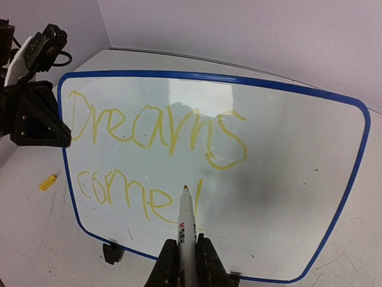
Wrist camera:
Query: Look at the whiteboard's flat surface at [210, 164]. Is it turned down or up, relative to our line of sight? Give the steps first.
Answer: Normal (right, down, forward): (-0.25, 0.29, -0.93)
Result: Down
